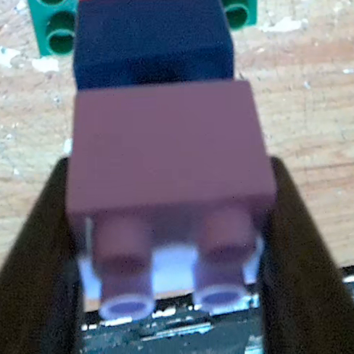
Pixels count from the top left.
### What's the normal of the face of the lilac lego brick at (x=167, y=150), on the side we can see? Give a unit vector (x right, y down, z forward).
[-0.01, -0.43, -0.90]

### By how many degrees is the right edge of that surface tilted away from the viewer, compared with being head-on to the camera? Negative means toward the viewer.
-2

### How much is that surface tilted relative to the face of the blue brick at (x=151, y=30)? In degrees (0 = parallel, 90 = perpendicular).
6°

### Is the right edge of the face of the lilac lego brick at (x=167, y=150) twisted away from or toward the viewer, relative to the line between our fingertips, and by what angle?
Toward the viewer by 2°

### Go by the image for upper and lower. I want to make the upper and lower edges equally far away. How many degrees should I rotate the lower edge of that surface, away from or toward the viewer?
Turn it away from the viewer by 28°

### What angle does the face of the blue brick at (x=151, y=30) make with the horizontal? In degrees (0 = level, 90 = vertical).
86°

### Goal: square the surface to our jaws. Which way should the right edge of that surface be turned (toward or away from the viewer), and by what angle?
Turn it away from the viewer by 4°

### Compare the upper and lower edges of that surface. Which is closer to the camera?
The lower edge

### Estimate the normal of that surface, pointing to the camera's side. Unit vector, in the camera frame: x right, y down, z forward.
[-0.05, -0.51, -0.86]

